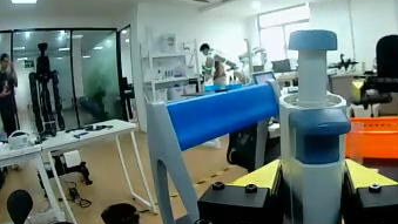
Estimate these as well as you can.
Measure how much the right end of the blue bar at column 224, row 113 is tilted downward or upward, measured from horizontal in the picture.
up by 16°
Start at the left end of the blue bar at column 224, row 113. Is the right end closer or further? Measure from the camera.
further
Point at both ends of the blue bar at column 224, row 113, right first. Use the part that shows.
column 276, row 98 and column 172, row 127
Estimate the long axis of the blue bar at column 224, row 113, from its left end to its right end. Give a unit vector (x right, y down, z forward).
[0.77, -0.20, 0.60]
